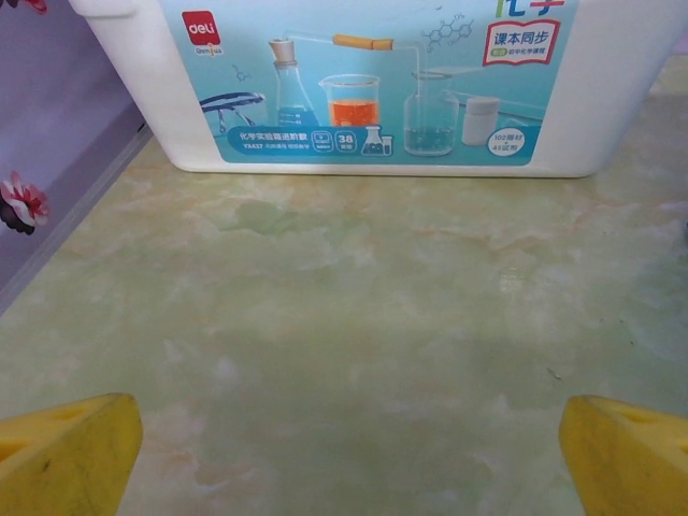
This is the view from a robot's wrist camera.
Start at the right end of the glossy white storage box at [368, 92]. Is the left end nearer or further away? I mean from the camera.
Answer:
further away
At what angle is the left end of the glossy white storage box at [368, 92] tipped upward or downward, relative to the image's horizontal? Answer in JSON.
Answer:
{"direction": "down", "degrees": 1}
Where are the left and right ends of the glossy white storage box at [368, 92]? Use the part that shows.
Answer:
[90, 96] and [668, 90]
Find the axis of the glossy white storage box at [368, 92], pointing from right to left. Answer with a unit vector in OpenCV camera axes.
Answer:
x=-0.99, y=-0.05, z=0.16
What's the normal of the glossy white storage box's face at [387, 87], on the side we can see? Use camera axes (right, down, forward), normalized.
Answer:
x=-0.14, y=0.80, z=-0.58
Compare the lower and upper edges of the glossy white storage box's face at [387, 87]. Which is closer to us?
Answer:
the upper edge
